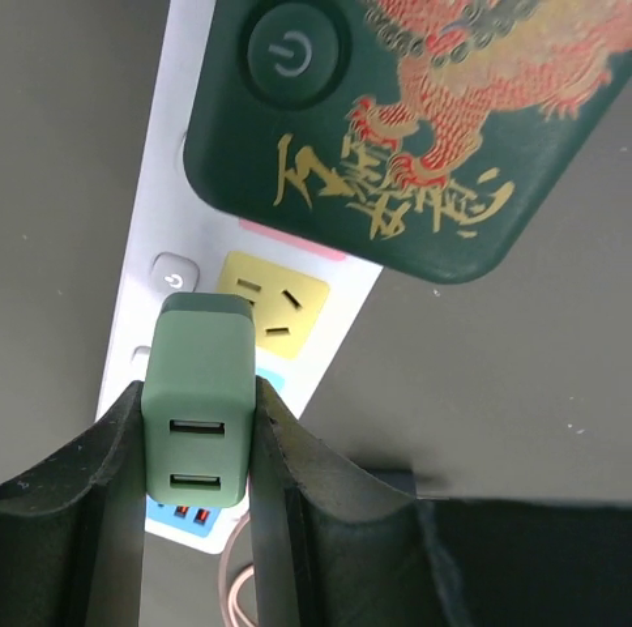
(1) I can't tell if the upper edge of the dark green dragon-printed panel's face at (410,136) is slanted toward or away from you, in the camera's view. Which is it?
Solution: Toward.
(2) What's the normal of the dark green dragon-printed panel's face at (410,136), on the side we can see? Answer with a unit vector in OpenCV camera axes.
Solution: x=-0.05, y=0.56, z=-0.83
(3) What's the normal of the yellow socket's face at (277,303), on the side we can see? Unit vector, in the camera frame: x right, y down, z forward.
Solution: x=-0.05, y=0.57, z=-0.82
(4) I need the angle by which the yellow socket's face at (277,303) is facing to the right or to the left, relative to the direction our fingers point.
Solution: Left by 13°.
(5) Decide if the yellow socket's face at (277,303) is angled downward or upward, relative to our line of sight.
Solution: Down.
